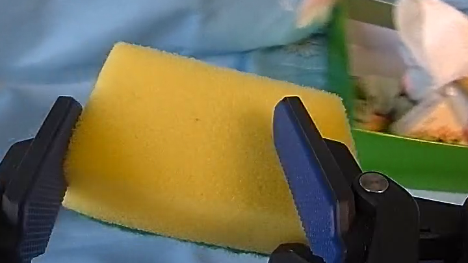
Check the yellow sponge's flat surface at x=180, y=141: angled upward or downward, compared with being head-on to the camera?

up

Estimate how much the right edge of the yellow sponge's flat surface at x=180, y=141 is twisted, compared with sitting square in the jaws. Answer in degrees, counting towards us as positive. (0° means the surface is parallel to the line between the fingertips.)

-15

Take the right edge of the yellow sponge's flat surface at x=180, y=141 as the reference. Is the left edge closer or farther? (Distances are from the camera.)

closer

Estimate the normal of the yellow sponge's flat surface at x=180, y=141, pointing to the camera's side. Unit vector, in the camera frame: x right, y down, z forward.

[0.37, -0.50, -0.78]

